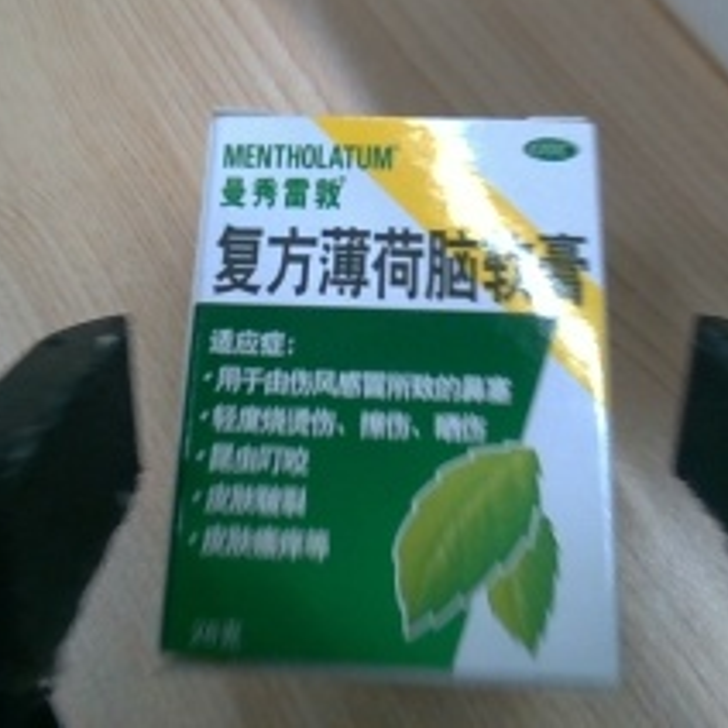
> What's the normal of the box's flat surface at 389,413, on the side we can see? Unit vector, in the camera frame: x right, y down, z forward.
(-0.01, -0.20, -0.98)
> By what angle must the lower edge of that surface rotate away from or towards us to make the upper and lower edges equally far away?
Turn it away from us by 8 degrees.
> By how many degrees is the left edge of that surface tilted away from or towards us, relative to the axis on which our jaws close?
Away from us by 3 degrees.
